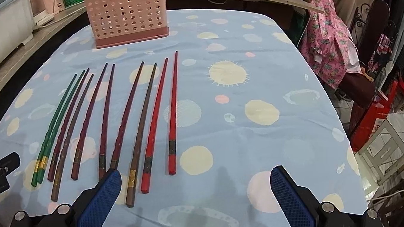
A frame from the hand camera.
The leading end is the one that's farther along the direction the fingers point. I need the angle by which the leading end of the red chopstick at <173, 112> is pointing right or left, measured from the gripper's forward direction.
4° left.
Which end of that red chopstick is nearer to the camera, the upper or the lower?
The lower end.
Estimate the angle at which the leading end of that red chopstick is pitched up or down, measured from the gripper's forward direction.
35° up.
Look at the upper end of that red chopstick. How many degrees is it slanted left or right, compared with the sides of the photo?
2° right.
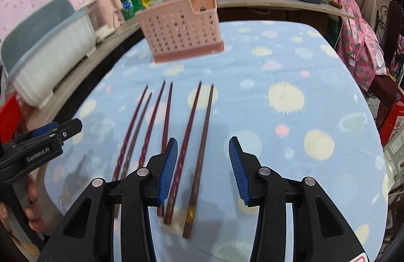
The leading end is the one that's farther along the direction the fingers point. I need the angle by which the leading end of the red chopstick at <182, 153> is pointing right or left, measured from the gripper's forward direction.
10° right.
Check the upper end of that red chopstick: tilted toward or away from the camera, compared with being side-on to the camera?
Away from the camera.
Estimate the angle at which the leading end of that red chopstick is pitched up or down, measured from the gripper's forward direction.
33° up.
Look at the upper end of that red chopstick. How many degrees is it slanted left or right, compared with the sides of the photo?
13° right.
